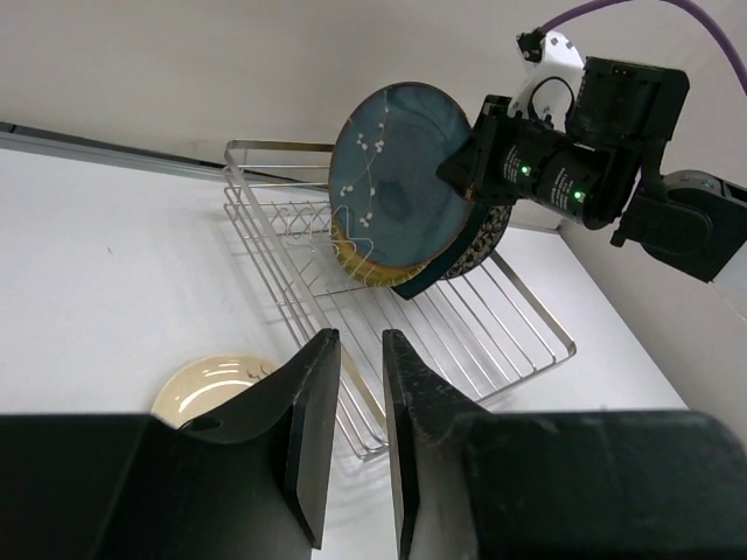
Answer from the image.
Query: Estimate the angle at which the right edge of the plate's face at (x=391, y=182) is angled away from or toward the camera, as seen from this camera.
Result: Toward by 32 degrees
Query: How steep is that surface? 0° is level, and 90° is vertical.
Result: 81 degrees
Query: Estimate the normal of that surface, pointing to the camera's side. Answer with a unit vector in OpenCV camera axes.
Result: [-0.57, 0.19, -0.80]
